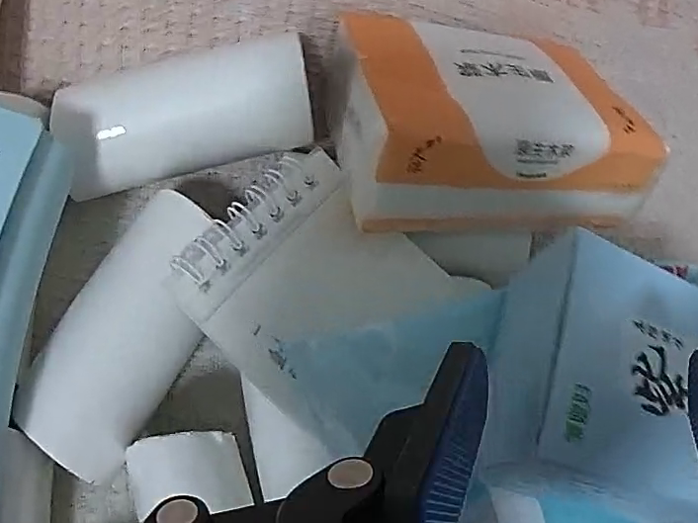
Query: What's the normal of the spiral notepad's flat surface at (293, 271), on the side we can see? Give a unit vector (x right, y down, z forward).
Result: (0.16, -0.28, -0.95)
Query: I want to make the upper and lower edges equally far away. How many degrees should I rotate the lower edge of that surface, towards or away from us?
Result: turn it 15° away from us
